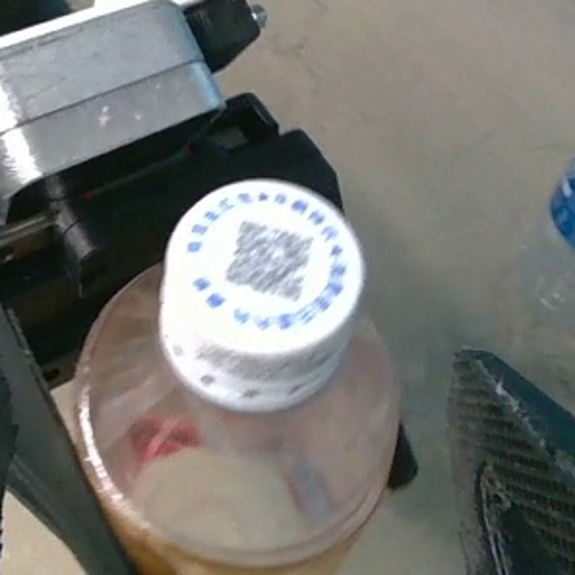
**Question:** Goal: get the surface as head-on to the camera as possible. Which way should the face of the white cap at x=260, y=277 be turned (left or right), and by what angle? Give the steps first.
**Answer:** Normal (right, down, forward): [0.18, -0.44, -0.88]
Result: turn it left by 10°

